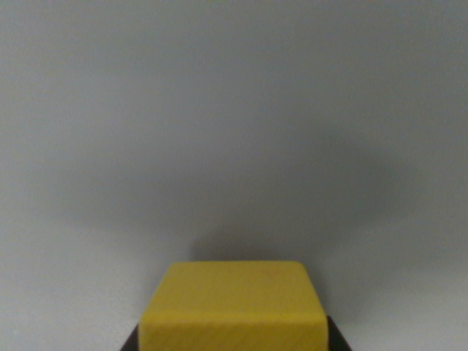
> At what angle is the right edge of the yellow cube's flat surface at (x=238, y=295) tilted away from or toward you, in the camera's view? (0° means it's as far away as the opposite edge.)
3° away from me
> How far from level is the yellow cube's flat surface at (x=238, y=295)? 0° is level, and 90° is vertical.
89°
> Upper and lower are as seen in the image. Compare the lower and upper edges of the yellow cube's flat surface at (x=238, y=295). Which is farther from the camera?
the upper edge
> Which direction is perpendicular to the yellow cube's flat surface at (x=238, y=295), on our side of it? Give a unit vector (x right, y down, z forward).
(0.02, -0.99, -0.13)
